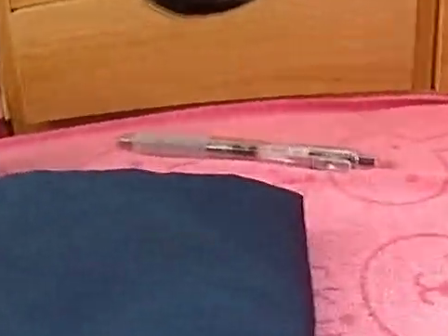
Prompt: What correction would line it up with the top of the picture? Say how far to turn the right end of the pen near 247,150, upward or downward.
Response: Turn it up by 5°

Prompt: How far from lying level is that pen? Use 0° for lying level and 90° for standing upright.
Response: 0°

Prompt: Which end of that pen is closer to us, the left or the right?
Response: Right

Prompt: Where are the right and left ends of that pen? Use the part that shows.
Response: 376,163 and 118,141

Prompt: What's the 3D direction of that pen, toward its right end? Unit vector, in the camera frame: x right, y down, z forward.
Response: x=0.91, y=0.09, z=-0.41

